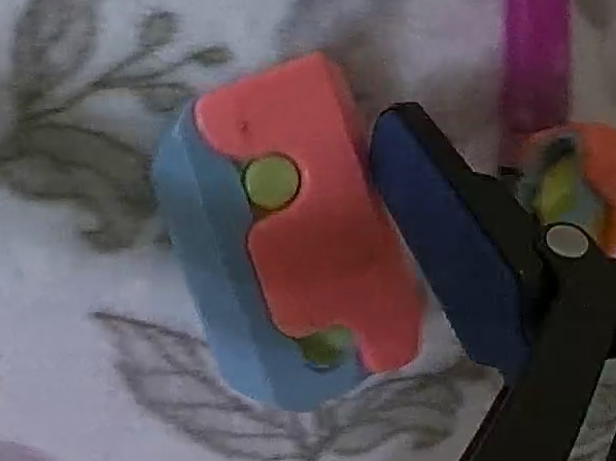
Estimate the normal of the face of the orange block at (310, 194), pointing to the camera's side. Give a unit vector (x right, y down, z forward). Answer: [0.23, 0.15, -0.96]
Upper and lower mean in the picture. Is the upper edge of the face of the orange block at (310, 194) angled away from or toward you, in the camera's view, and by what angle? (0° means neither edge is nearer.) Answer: 5° toward me
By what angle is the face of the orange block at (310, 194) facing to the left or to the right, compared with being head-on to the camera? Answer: 14° to the right
